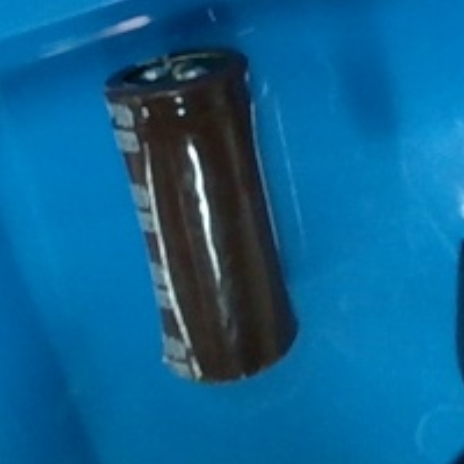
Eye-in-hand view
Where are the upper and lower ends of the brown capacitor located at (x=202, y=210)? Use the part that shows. (x=174, y=54) and (x=233, y=379)
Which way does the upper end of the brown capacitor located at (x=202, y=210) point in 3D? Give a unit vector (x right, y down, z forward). [-0.17, -0.89, -0.42]
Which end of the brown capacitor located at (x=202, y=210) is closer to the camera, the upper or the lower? upper
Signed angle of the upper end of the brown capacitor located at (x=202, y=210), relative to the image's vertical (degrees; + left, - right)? 10
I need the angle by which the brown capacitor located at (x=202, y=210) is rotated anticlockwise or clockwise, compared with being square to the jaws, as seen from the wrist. anticlockwise by 8 degrees
